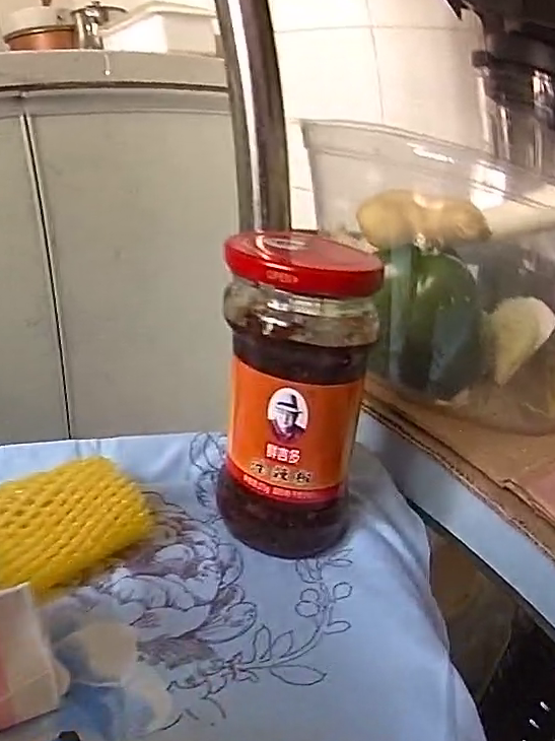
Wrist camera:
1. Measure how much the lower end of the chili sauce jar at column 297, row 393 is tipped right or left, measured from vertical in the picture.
left by 4°
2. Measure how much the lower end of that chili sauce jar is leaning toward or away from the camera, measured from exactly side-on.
away by 26°
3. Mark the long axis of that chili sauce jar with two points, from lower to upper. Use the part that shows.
column 277, row 555 and column 302, row 231
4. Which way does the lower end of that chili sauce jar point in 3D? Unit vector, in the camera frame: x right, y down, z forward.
x=-0.08, y=0.92, z=0.38
